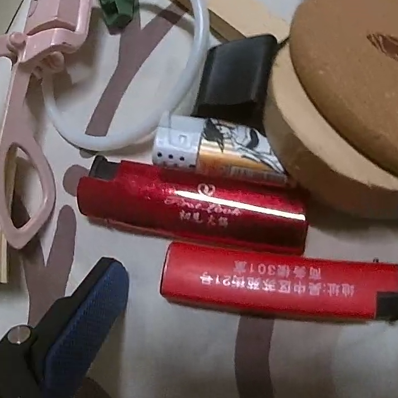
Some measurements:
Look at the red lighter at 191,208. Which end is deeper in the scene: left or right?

the left end

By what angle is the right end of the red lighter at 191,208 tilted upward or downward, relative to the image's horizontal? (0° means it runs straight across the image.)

downward by 12 degrees

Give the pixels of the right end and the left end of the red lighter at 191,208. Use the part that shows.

306,230 and 78,181

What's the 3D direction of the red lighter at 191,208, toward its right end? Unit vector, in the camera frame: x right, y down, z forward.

[0.96, 0.20, -0.18]

